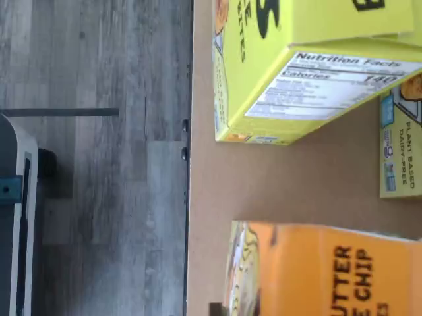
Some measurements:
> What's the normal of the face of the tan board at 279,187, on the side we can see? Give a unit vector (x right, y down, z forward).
x=0.06, y=-0.15, z=-0.99
